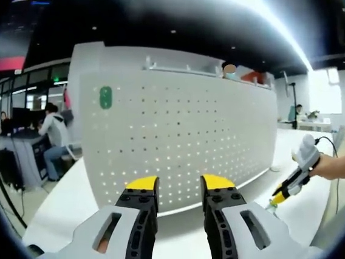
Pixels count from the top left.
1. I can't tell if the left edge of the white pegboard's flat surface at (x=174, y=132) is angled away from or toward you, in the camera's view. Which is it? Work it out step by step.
Normal (right, down, forward): x=0.33, y=0.13, z=-0.93
Result: toward
